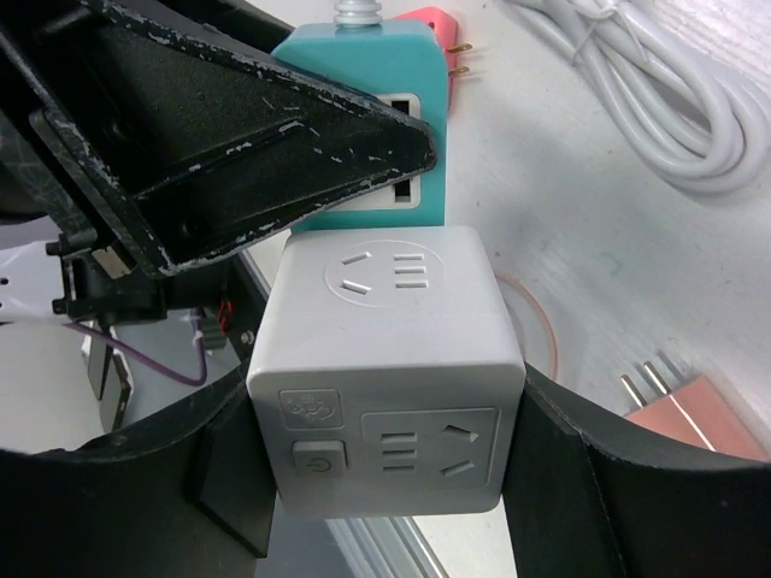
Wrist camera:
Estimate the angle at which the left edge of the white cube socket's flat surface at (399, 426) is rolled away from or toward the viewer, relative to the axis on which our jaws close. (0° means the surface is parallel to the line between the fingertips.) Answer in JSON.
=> {"direction": "toward", "degrees": 2}
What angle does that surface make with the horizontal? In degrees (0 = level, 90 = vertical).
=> 50°
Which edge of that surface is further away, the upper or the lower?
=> Lower
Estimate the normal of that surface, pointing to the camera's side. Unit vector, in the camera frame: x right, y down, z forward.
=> [0.01, 0.52, -0.85]
